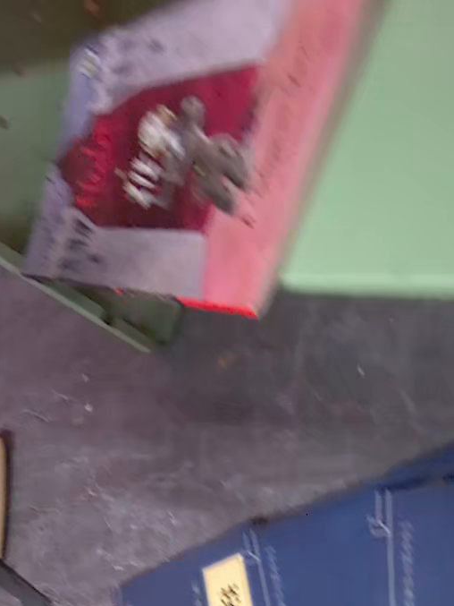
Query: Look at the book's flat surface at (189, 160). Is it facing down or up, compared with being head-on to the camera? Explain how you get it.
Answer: Normal (right, down, forward): x=-0.61, y=-0.37, z=-0.70
Result: Up.
